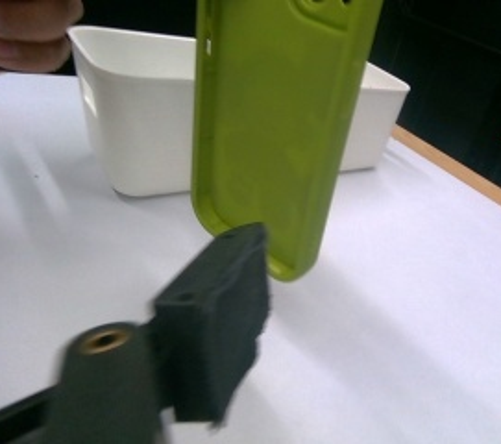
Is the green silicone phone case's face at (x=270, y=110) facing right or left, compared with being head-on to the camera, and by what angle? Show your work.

Normal (right, down, forward): (-0.79, 0.21, -0.58)
Result: Left by 50 deg

